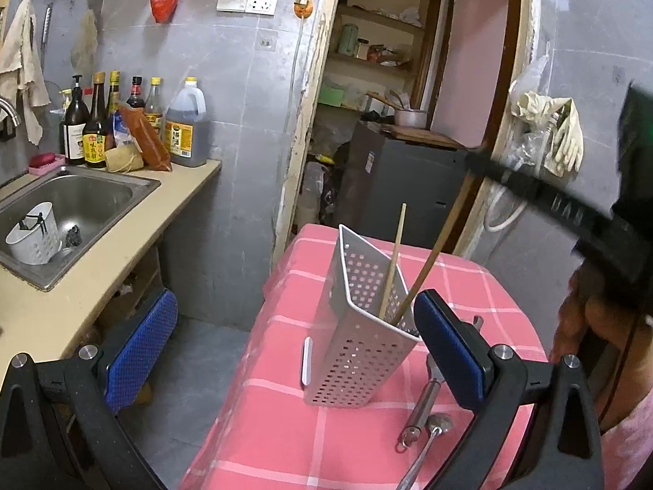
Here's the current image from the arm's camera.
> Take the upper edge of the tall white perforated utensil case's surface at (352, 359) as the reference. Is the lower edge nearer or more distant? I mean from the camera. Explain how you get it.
Normal (right, down, forward): x=0.02, y=0.55, z=-0.84
Result: More distant
